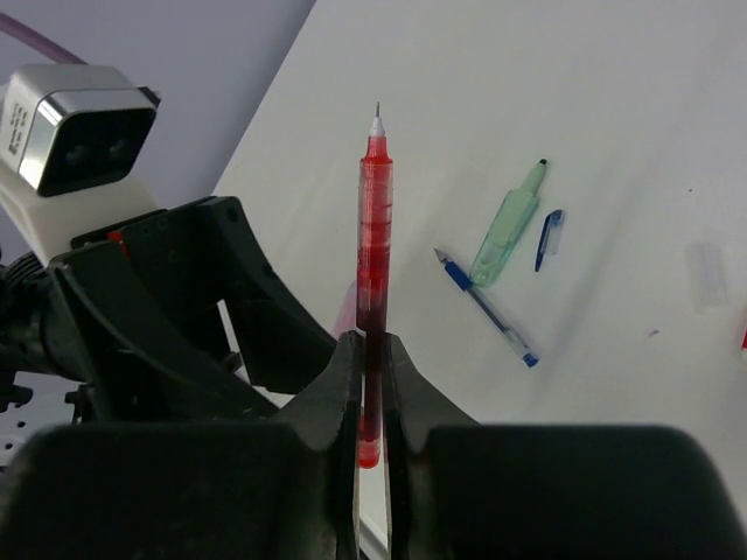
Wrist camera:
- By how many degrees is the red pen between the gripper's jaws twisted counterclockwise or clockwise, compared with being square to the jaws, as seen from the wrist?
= 2 degrees clockwise
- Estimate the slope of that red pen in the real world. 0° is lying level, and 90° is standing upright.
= 28 degrees
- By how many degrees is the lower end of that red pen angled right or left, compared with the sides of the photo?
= 1 degree left
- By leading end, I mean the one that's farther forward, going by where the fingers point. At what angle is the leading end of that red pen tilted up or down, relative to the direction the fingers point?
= 55 degrees up
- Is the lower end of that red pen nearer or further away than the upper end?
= further away
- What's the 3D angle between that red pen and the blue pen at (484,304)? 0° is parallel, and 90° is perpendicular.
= 61 degrees
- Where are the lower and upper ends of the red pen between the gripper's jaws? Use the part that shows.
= (370,467) and (378,103)
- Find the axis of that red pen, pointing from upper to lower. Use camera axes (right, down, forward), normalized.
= (-0.02, 0.97, 0.25)
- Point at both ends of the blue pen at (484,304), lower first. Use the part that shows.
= (535,364) and (435,248)
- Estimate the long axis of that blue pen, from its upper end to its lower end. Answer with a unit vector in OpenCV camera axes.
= (0.46, 0.66, -0.59)
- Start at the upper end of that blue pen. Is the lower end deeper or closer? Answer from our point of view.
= closer
